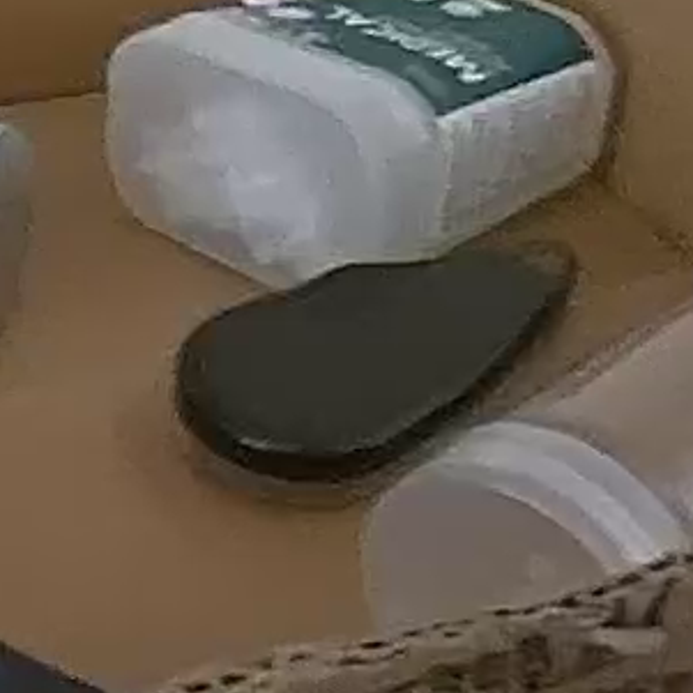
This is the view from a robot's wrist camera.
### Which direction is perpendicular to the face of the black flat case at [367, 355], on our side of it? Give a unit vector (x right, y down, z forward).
x=0.17, y=-0.76, z=-0.62

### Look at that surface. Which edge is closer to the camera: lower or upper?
The lower edge

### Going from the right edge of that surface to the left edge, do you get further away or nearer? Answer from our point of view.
Nearer

